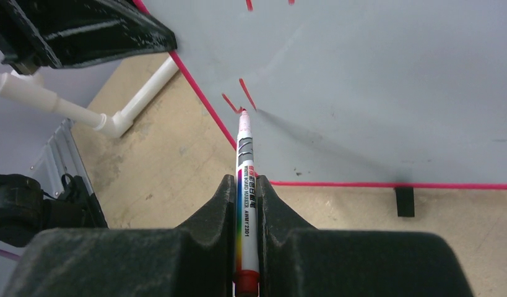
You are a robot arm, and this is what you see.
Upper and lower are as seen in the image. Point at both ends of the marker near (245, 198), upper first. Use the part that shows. (244, 109) and (247, 296)
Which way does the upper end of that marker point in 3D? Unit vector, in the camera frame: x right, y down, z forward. [-0.03, -0.55, 0.84]
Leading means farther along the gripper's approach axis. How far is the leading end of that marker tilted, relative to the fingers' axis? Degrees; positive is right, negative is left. -1
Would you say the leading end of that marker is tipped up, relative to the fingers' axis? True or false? False.
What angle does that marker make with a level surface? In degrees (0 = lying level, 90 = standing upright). 28 degrees.
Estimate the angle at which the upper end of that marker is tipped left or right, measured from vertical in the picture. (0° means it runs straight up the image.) Left by 1 degree.
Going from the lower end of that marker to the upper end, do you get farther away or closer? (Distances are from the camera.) Farther away.
